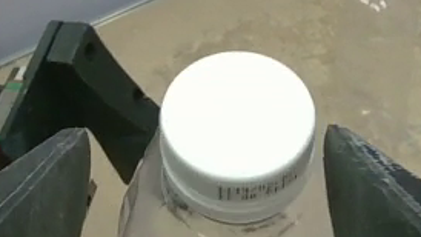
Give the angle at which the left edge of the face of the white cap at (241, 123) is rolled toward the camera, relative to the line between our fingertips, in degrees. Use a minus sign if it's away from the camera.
-2
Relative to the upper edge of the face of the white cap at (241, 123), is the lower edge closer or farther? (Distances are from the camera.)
Closer
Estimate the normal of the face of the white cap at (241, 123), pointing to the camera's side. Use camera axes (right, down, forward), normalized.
x=-0.03, y=-0.51, z=-0.86
